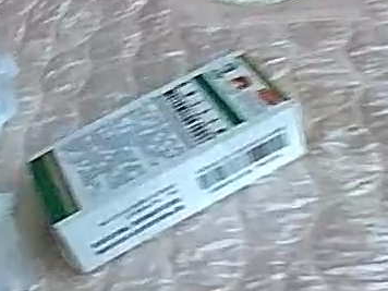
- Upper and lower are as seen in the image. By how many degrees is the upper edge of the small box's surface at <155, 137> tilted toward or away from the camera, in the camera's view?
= 48 degrees away from the camera
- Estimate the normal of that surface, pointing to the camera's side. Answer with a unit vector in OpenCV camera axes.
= x=-0.25, y=-0.71, z=-0.66
